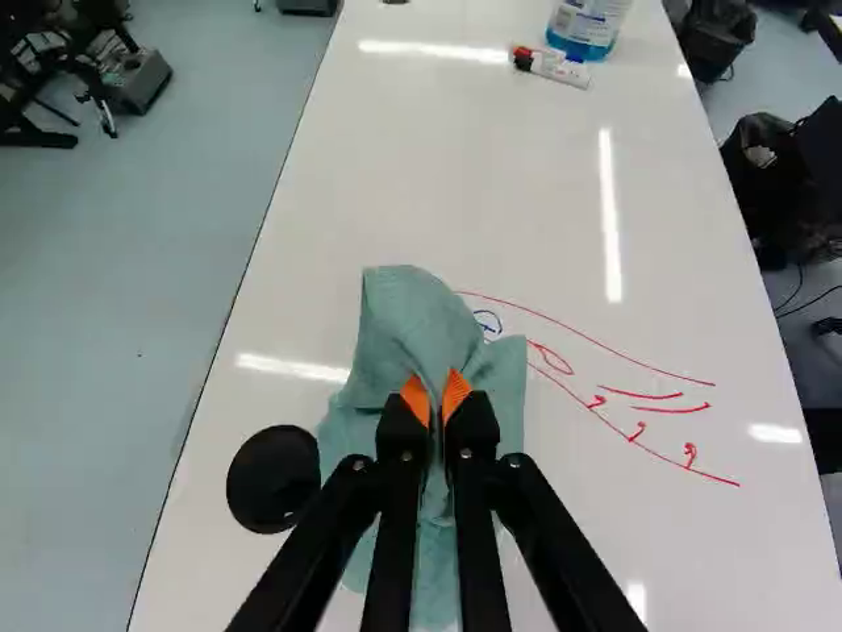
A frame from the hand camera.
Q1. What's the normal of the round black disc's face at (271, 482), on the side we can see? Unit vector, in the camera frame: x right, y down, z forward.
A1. (-0.03, -0.45, -0.89)

